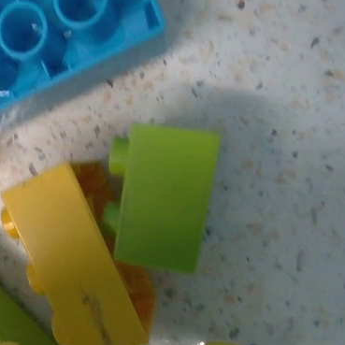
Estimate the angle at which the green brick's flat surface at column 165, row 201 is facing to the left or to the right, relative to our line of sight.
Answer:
To the left by 3 degrees.
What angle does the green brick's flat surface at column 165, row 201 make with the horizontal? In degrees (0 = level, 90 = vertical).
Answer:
1 degree.
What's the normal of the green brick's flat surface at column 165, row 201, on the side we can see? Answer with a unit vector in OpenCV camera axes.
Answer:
x=-0.03, y=0.05, z=-1.00
